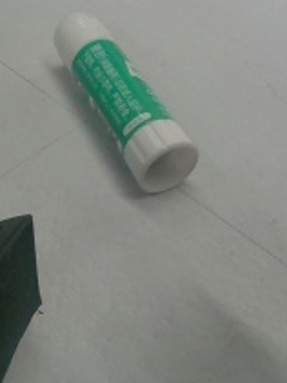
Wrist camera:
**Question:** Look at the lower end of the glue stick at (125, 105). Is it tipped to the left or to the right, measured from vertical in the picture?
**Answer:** right

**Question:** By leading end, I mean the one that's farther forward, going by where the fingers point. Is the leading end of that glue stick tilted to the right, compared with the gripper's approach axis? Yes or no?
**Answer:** no

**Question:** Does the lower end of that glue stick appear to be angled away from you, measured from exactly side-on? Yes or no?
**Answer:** no

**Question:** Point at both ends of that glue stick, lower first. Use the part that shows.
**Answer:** (178, 183) and (66, 17)

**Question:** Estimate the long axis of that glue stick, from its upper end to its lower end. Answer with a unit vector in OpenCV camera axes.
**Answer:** x=0.45, y=0.74, z=-0.50

